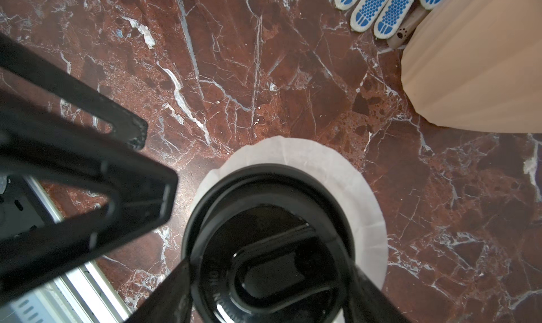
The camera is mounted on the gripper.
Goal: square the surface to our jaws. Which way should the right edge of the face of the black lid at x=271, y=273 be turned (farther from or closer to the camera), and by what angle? 0 degrees
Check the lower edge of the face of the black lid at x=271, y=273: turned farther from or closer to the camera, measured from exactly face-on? farther
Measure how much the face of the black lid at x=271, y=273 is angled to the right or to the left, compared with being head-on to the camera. 2 degrees right
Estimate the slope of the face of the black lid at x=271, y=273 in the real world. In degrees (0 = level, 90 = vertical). 2 degrees
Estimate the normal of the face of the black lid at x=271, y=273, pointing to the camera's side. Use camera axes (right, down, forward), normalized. [0.03, 0.07, -1.00]
